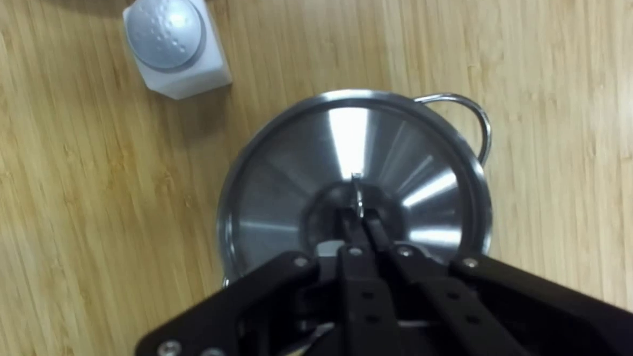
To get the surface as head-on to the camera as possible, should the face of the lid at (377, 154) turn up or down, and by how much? turn it up by 1°
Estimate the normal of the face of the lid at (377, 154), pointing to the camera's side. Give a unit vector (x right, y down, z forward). (0.03, 0.07, -1.00)
